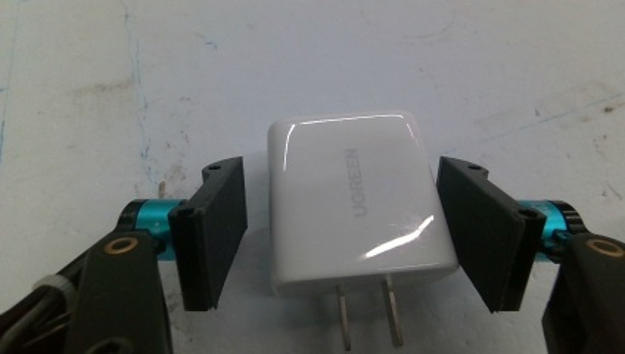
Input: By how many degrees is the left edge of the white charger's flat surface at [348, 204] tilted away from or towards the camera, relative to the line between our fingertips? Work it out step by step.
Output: Normal (right, down, forward): [0.04, -0.49, -0.87]
Line between the fingertips: [1.00, 0.00, 0.00]
Result: 3 deg towards
